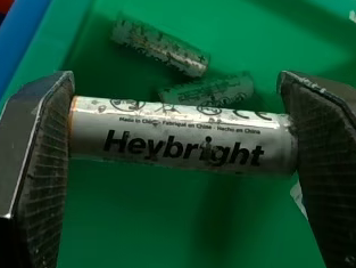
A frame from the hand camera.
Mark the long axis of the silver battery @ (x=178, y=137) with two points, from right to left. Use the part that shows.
(x=297, y=148) and (x=68, y=127)
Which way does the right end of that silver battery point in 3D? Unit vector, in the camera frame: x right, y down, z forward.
x=0.99, y=0.08, z=0.08
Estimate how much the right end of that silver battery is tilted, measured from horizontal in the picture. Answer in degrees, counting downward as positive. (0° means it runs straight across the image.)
5
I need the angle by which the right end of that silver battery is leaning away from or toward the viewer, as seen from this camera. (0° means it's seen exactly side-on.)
5 degrees away.
